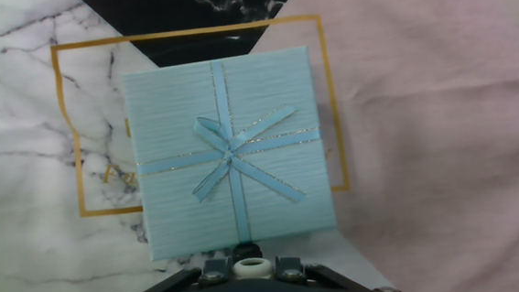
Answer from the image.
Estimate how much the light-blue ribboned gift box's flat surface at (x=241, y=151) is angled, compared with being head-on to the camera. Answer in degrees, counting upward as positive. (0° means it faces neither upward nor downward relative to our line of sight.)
1
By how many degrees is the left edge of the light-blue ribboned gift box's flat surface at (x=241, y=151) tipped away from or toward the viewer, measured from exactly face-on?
2 deg toward the viewer.
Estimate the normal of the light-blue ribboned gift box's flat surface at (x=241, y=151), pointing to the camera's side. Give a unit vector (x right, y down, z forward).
(0.08, -0.02, -1.00)
